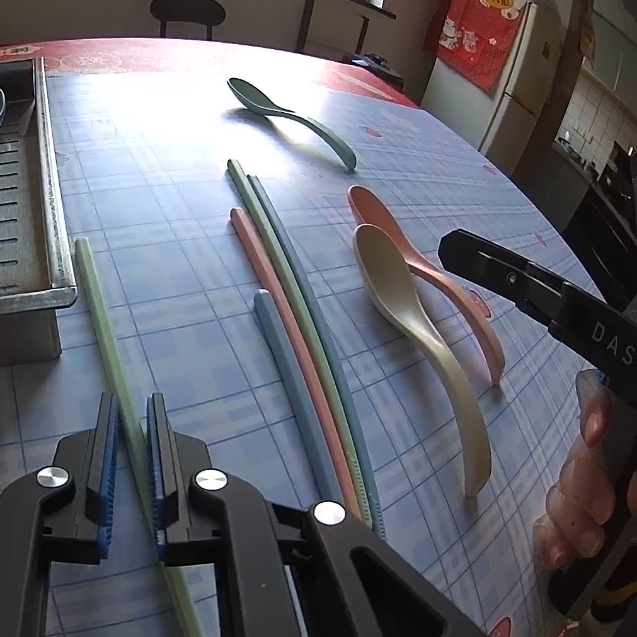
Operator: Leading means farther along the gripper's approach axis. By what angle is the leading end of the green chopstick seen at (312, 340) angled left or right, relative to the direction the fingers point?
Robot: 5 degrees left.
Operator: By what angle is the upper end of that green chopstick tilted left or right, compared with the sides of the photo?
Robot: 21 degrees left.
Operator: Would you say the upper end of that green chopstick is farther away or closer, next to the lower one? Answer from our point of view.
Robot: Farther away.
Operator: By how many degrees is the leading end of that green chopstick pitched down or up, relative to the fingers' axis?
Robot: 36 degrees up.
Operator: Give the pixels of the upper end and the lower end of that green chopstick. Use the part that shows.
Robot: (228, 160) and (369, 528)
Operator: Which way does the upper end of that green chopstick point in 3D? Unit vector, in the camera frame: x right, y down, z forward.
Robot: x=-0.36, y=-0.80, z=0.49
